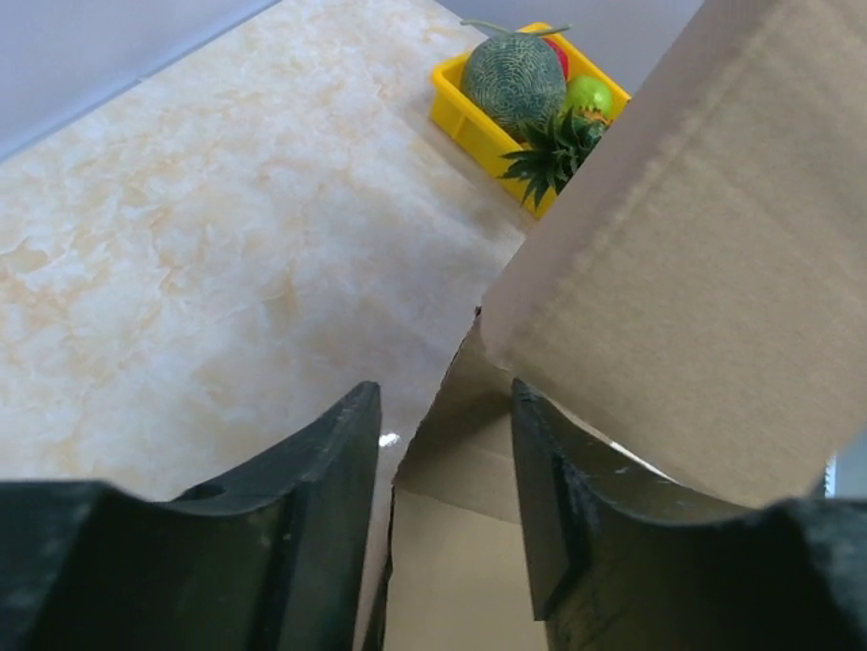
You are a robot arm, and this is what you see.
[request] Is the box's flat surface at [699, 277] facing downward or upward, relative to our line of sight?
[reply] down
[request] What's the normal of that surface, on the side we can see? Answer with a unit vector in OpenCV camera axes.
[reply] [0.06, 0.30, -0.95]
